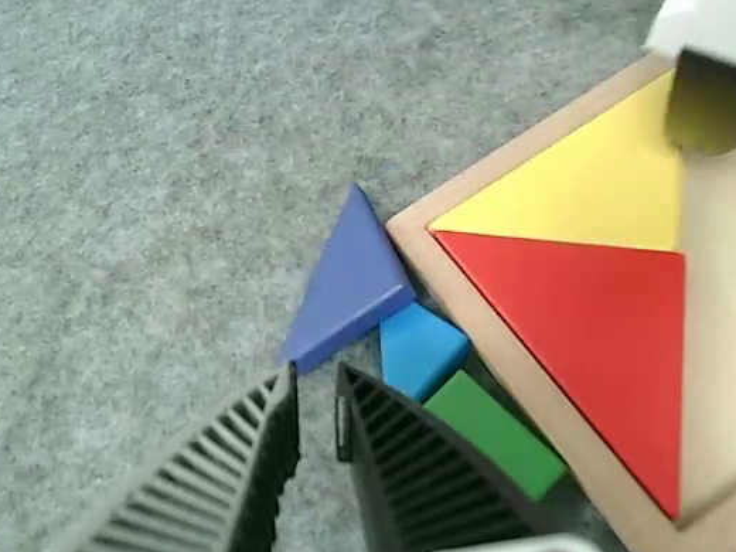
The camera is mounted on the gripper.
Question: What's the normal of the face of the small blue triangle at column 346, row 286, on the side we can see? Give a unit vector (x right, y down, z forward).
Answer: x=-0.32, y=-0.49, z=-0.81

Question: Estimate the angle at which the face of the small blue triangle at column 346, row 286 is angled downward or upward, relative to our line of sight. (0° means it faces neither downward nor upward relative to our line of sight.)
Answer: 31° upward.

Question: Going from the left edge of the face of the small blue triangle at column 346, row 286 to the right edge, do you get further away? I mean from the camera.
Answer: No.

